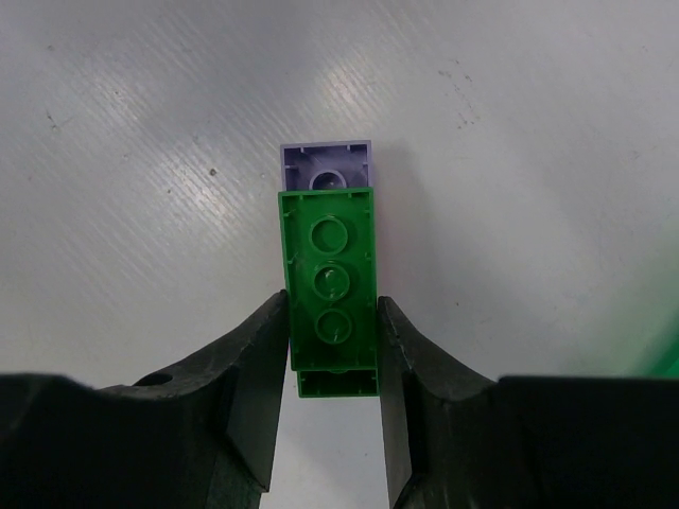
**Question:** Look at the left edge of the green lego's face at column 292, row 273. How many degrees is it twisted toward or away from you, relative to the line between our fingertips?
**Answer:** Away by 1°.

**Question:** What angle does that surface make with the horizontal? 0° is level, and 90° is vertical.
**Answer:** 7°.

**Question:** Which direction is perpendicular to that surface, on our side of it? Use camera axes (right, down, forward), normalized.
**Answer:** x=-0.05, y=0.09, z=-1.00

